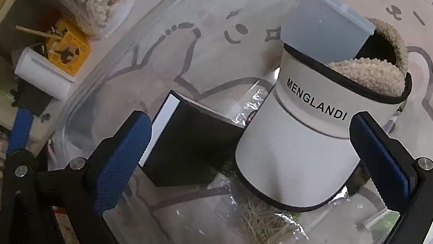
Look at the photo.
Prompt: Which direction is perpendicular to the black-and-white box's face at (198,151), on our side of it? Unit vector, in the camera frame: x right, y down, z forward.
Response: [0.69, 0.52, -0.51]

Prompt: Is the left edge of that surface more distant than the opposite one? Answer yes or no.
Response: no

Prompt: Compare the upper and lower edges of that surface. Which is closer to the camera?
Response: the upper edge

